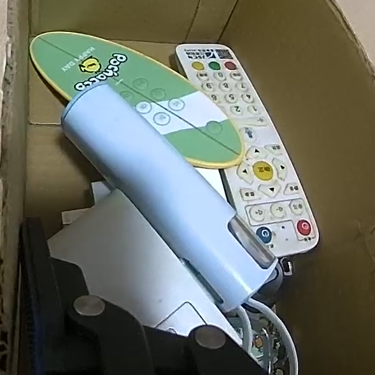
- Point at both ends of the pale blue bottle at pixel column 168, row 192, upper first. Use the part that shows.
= column 75, row 96 and column 255, row 291
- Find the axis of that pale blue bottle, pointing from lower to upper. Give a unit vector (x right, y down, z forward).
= (-0.70, -0.71, 0.12)
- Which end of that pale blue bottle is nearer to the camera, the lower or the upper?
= Lower
